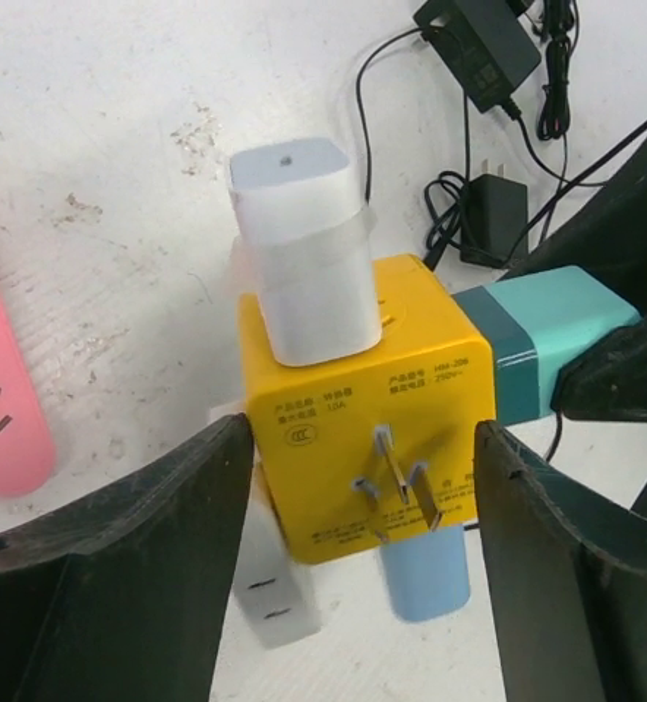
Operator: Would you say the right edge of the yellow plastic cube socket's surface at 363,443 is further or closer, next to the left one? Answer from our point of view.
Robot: further
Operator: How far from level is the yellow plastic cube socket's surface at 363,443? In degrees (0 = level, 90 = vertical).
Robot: 34 degrees
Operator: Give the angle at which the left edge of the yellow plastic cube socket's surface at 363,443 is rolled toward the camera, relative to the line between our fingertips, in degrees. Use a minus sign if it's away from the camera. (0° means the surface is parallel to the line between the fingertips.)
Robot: 15
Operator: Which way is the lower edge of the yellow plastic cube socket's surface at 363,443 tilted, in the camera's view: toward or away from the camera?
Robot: away
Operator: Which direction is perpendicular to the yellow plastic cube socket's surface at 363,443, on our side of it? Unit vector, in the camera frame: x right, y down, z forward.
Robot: (0.17, 0.41, -0.90)
